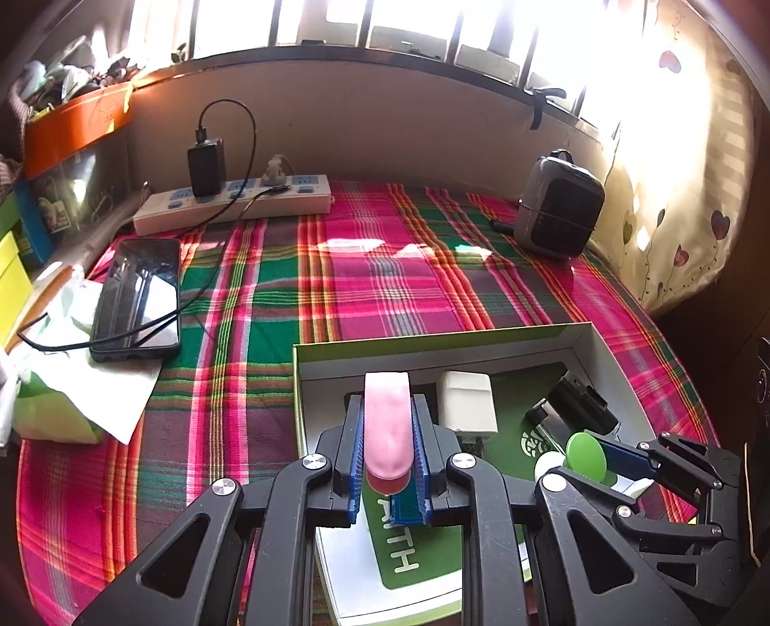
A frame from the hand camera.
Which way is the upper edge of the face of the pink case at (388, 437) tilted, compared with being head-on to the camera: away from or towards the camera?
Away.
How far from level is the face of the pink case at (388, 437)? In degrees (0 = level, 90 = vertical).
13 deg.
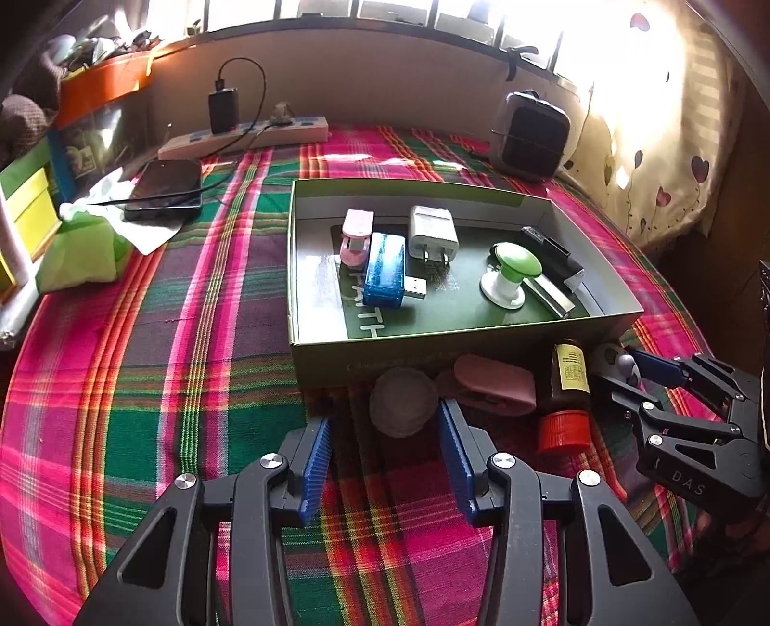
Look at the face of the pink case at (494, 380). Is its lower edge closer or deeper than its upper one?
Closer.
